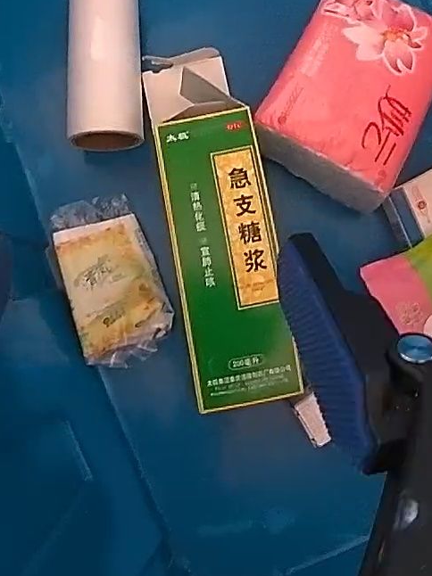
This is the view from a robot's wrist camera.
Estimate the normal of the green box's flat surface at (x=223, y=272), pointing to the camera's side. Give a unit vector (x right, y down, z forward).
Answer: (-0.01, 0.01, -1.00)
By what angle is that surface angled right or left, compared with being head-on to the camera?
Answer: 0 degrees
